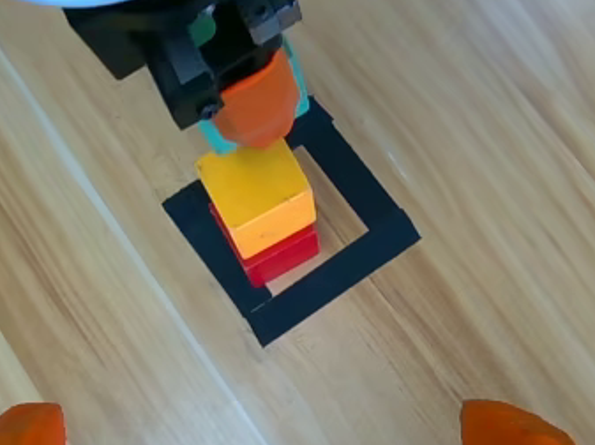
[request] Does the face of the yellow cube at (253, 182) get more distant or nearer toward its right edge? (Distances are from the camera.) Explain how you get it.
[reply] Normal (right, down, forward): x=-0.09, y=-0.28, z=-0.96
Result: Nearer
